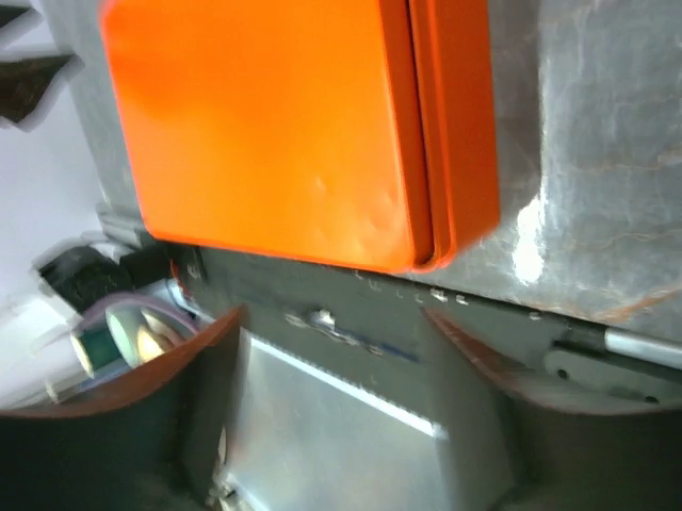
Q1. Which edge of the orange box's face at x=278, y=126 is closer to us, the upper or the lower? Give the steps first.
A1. Normal (right, down, forward): [-0.70, 0.32, -0.64]
Result: Upper

